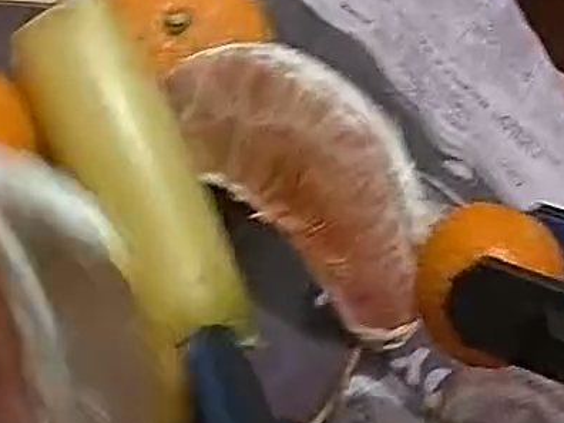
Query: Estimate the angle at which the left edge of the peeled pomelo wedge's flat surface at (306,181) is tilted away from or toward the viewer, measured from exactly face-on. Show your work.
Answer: Normal (right, down, forward): (-0.19, 0.19, -0.96)
Result: away by 9 degrees
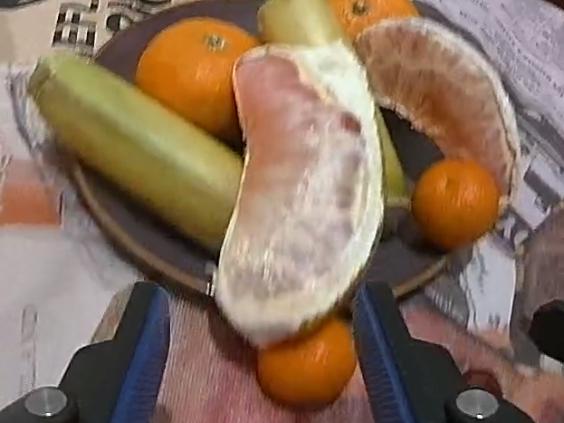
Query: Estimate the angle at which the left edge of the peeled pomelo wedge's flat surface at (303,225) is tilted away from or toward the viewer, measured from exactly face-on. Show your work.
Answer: Normal (right, down, forward): (0.02, -0.35, -0.94)
Result: toward by 3 degrees
